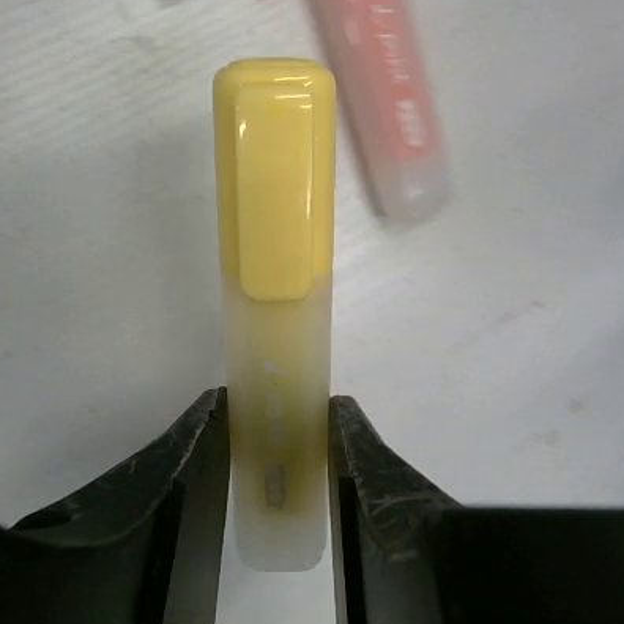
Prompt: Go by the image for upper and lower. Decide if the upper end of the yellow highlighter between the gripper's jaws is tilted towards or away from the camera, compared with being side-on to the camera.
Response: Towards

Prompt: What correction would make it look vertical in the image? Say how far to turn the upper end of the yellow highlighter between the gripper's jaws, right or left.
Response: 0 degrees

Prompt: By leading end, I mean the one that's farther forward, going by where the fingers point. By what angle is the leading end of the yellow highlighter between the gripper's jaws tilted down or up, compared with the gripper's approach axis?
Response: Up by 62 degrees

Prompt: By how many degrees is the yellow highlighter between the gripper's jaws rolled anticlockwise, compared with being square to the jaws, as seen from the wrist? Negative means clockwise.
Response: -1

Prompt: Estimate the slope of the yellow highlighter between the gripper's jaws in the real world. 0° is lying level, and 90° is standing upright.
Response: 7 degrees

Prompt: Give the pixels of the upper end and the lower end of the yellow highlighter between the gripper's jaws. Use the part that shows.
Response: (280,59) and (278,571)

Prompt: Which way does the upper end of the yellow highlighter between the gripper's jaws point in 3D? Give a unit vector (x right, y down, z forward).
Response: [0.02, -0.94, -0.34]

